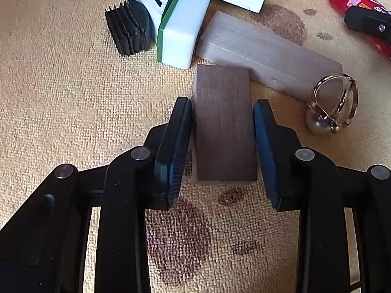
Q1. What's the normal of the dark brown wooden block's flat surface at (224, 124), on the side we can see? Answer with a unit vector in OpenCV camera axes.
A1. [0.07, -0.27, -0.96]

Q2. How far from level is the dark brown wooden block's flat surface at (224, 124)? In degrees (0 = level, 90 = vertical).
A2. 3°.

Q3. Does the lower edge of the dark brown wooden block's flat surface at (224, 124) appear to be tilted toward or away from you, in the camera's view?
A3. Toward me.

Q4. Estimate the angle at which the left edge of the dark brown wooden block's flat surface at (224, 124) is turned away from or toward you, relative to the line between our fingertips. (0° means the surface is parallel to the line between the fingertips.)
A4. 8° toward me.

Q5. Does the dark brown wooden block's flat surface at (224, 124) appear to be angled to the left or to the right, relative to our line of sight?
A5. To the right.

